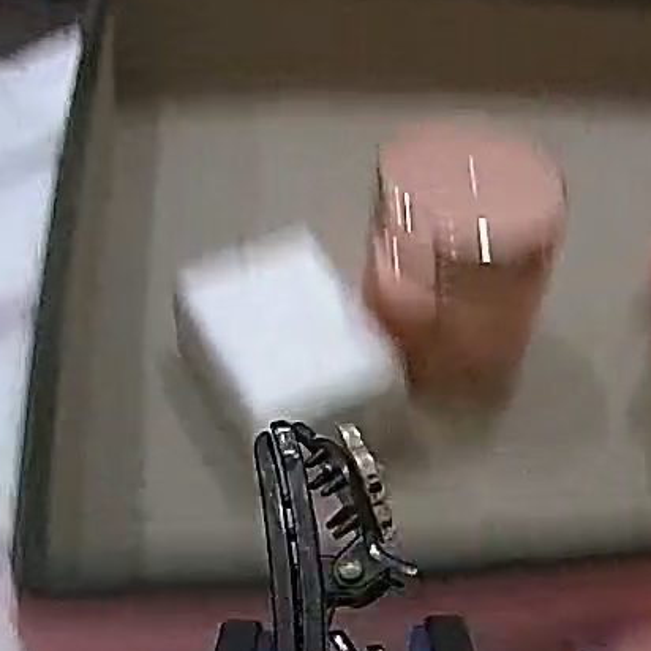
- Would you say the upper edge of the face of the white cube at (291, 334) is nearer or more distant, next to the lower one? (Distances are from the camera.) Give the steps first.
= Normal (right, down, forward): [0.06, -0.66, -0.74]
Result: More distant.
